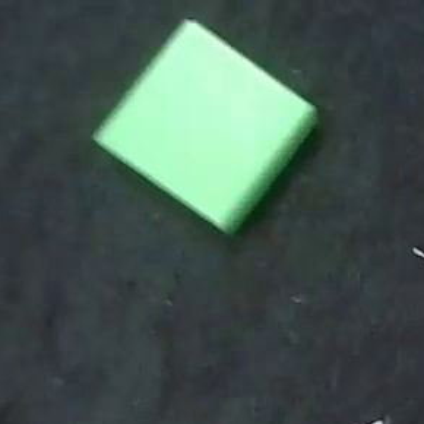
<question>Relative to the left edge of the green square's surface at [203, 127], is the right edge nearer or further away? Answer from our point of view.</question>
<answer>nearer</answer>
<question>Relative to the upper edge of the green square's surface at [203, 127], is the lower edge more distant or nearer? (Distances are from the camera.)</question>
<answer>nearer</answer>
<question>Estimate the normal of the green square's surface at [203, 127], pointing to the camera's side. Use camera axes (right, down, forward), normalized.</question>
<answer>(-0.22, -0.22, -0.95)</answer>
